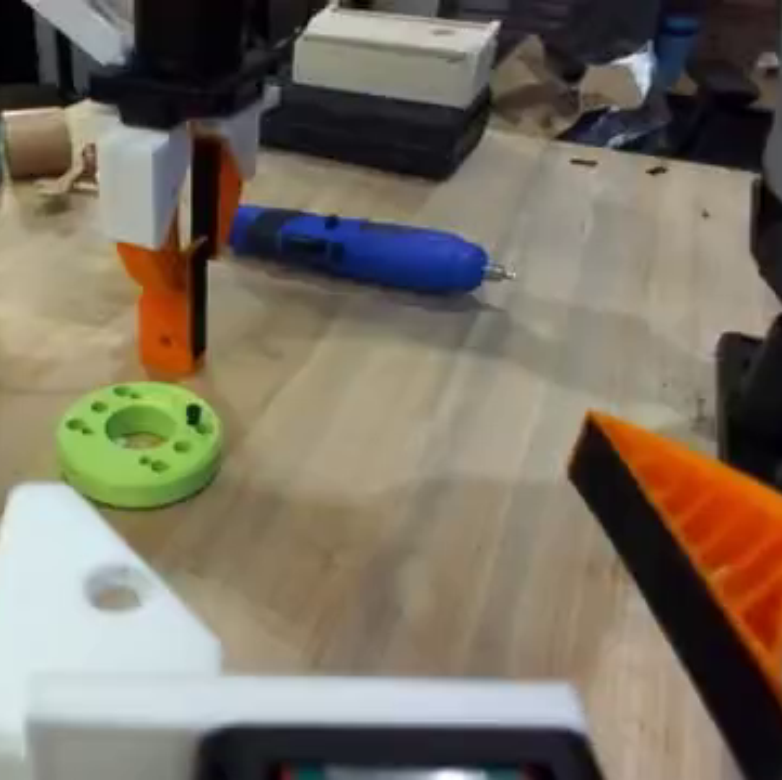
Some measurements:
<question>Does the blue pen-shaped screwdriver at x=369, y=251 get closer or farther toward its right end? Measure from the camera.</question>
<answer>closer</answer>
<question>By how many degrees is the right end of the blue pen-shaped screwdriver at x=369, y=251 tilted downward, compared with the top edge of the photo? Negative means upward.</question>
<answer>10</answer>
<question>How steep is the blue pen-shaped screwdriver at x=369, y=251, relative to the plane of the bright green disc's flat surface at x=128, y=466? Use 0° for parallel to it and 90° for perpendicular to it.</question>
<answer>2°</answer>
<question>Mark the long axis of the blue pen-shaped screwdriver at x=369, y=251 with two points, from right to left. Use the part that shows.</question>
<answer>x=514, y=277 and x=231, y=226</answer>
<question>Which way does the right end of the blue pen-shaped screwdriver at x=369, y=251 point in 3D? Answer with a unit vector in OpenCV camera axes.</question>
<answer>[0.96, 0.24, -0.13]</answer>
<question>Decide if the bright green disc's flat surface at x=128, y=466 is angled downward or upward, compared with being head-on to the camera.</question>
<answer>upward</answer>
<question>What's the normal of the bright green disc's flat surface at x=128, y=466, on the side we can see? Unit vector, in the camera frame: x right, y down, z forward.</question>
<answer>[0.15, -0.80, -0.57]</answer>
